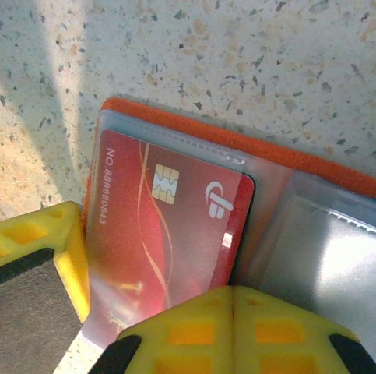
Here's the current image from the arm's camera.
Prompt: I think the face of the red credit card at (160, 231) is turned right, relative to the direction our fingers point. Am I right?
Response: No

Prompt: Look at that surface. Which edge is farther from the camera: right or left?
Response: Left

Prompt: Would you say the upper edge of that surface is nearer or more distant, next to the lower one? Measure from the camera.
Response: Nearer

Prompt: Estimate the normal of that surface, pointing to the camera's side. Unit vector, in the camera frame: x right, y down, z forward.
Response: x=-0.49, y=0.16, z=-0.86

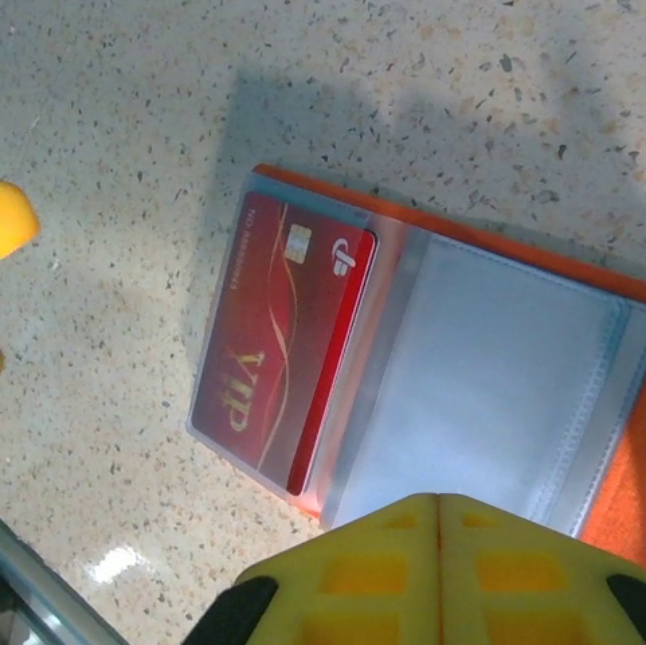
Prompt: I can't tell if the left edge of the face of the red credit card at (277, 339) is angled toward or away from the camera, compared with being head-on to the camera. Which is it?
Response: Away

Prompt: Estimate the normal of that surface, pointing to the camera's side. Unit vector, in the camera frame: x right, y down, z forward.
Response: x=-0.64, y=0.02, z=-0.77

